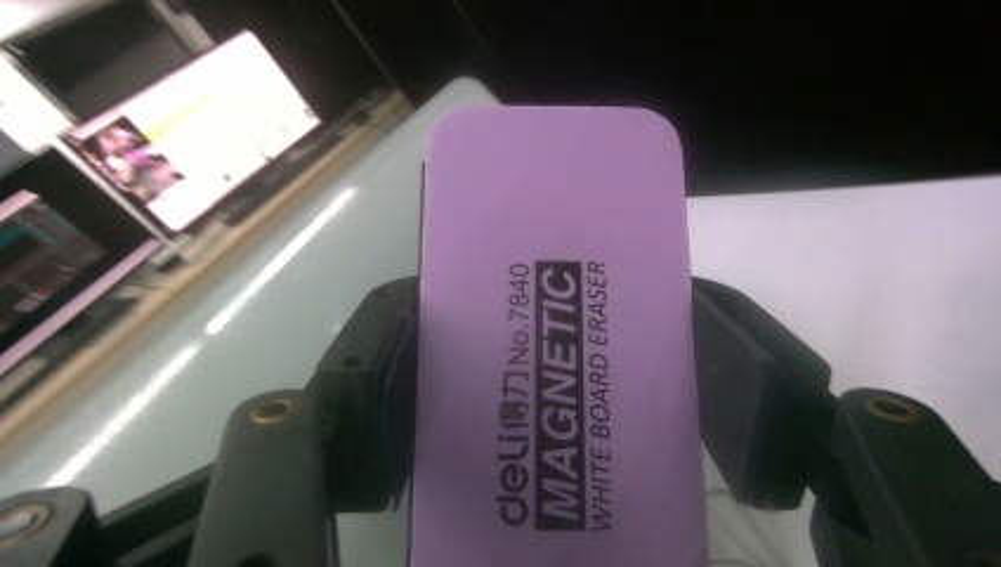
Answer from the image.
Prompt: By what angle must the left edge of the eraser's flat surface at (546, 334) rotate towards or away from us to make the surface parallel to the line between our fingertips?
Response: Turn it away from us by 4 degrees.

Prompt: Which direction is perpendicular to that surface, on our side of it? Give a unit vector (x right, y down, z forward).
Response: [0.06, -0.16, -0.98]

